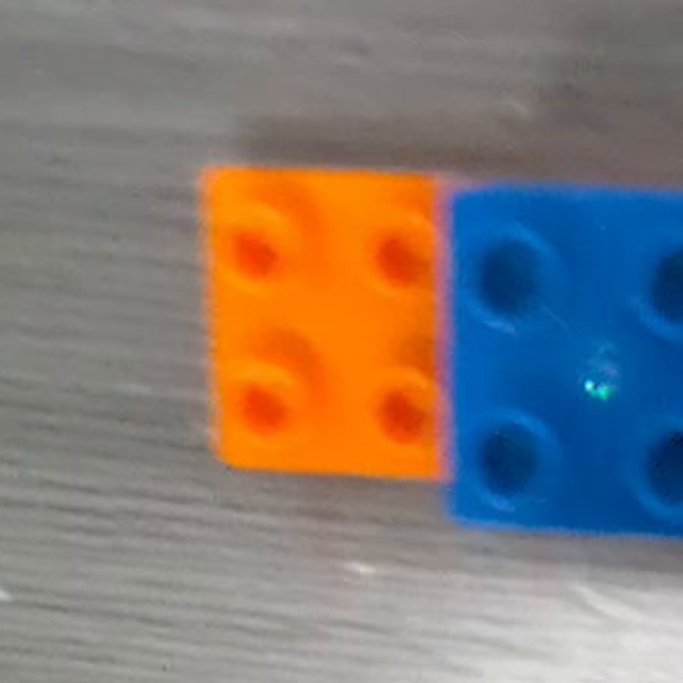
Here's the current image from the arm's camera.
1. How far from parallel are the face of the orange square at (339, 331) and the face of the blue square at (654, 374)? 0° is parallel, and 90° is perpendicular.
6 degrees.
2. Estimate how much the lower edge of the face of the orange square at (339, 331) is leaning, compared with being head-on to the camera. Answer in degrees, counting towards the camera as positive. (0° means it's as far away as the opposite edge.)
-9
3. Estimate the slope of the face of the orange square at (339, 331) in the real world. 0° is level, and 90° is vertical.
6 degrees.
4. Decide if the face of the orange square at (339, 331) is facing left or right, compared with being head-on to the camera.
Left.
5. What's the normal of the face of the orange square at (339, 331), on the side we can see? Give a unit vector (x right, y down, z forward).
(-0.28, 0.16, -0.95)
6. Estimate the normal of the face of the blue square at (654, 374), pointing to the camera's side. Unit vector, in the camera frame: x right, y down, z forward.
(-0.38, 0.15, -0.91)
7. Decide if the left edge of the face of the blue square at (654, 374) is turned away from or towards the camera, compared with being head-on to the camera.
Away from the camera.
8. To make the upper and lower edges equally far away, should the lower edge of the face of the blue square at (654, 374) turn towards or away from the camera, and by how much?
Turn it towards the camera by 10 degrees.
